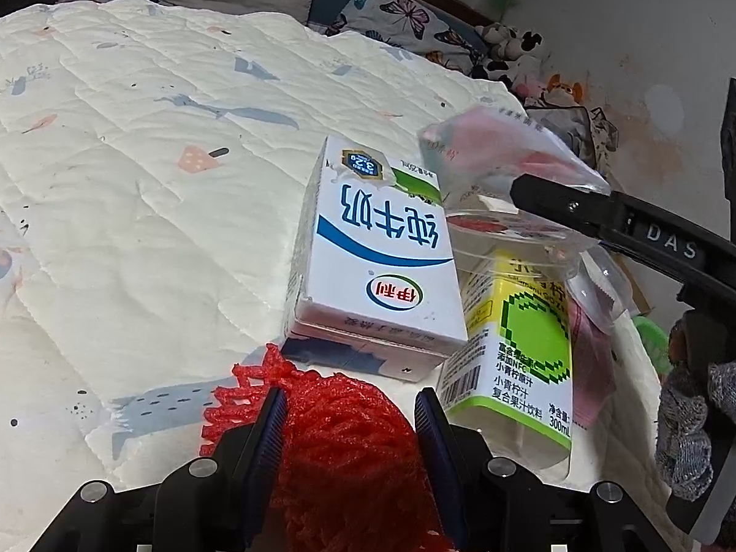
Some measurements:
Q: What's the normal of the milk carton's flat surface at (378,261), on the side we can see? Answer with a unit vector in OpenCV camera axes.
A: [0.39, -0.58, -0.71]
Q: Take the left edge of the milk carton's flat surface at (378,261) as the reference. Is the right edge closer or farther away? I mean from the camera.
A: farther away
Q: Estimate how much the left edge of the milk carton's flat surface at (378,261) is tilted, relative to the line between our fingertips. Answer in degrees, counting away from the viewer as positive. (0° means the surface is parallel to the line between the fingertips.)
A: -20
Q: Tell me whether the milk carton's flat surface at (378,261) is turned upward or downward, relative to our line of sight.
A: upward
